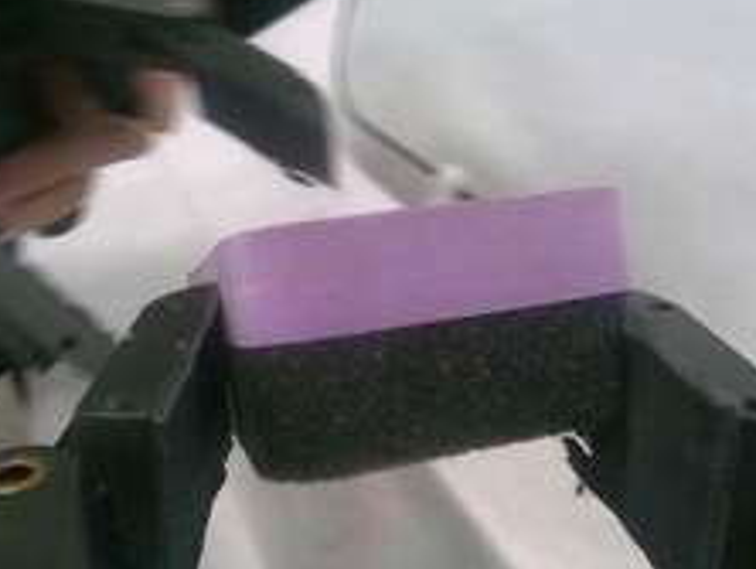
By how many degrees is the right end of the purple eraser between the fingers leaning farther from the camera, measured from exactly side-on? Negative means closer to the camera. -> 7
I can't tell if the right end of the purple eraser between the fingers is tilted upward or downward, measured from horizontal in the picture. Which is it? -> Up
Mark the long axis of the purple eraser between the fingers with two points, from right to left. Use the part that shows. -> 623,240 and 195,305
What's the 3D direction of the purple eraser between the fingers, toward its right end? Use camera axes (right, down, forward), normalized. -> x=0.99, y=-0.15, z=0.07
